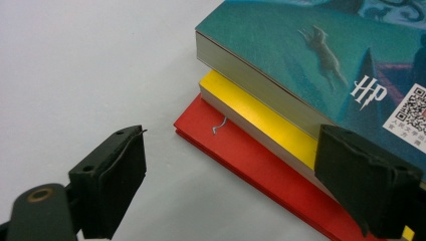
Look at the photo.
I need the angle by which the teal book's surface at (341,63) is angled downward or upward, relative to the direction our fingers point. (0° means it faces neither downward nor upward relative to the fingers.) up by 39°
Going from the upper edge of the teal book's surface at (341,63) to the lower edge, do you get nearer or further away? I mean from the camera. nearer
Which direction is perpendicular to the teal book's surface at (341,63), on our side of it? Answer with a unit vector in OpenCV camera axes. (-0.07, -0.36, -0.93)
